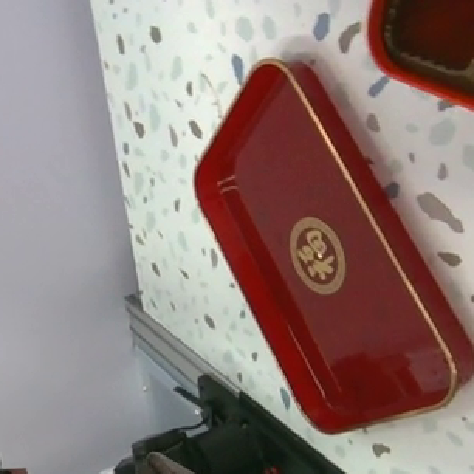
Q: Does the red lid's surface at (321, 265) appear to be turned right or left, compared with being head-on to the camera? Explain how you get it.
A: Normal (right, down, forward): [-0.83, 0.29, -0.48]
Result: Left.
